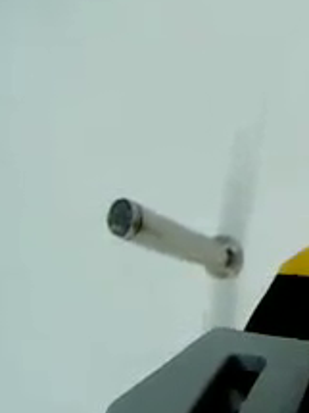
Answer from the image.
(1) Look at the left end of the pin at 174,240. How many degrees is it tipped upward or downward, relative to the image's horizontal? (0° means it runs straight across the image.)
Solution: 21 deg upward
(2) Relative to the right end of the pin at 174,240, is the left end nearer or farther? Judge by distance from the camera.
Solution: nearer
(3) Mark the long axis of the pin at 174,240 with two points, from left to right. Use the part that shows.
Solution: 107,211 and 242,263
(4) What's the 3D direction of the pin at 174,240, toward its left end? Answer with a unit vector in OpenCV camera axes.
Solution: (-0.61, -0.27, -0.74)
